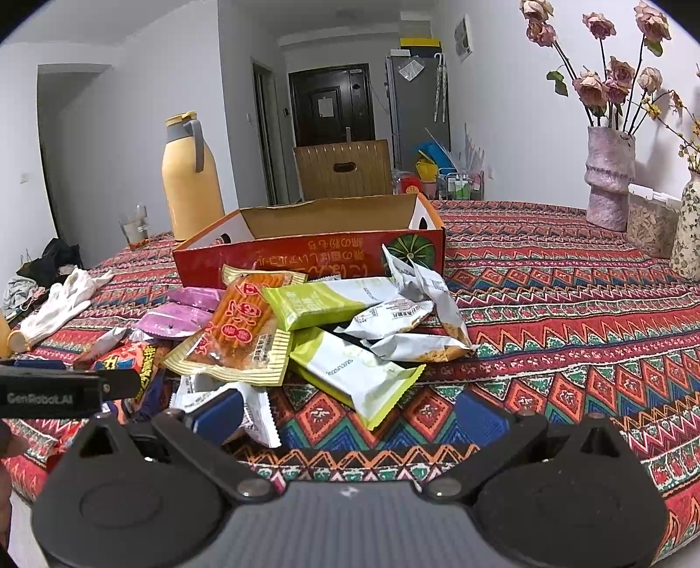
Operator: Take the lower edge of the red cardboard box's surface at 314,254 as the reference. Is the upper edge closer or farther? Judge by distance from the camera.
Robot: Closer.
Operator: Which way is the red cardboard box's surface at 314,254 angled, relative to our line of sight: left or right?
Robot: Left.
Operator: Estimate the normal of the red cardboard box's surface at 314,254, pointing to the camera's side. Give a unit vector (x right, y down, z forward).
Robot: x=-0.08, y=0.46, z=-0.88
